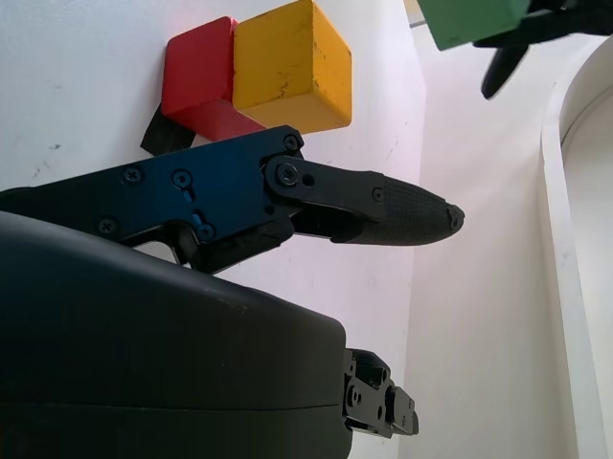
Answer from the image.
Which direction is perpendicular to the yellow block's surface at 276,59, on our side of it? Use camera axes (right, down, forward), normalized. x=-0.44, y=-0.09, z=-0.90
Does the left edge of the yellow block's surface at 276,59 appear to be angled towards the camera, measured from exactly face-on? No.
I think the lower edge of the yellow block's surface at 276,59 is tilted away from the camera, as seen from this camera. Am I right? No.
